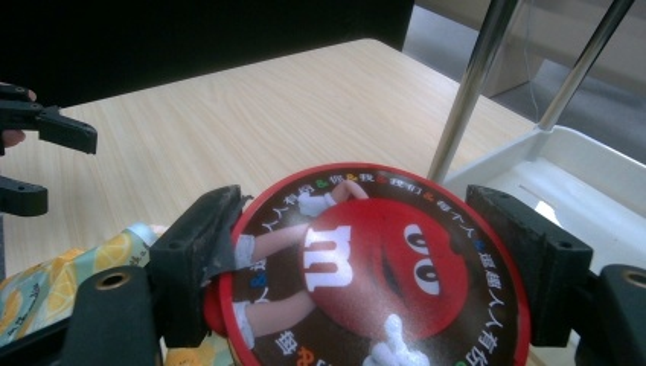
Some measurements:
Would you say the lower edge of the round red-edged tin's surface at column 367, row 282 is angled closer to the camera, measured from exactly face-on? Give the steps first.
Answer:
Normal (right, down, forward): x=0.08, y=-0.64, z=-0.76
Result: Yep.
